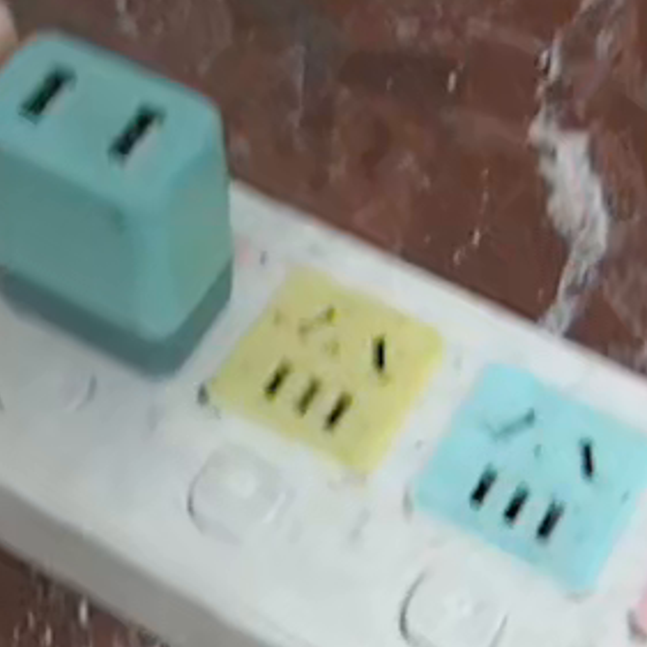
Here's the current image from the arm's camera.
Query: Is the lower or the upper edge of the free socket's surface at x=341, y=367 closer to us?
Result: the lower edge
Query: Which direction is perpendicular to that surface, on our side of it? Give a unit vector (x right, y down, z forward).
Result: [0.01, -0.61, -0.79]
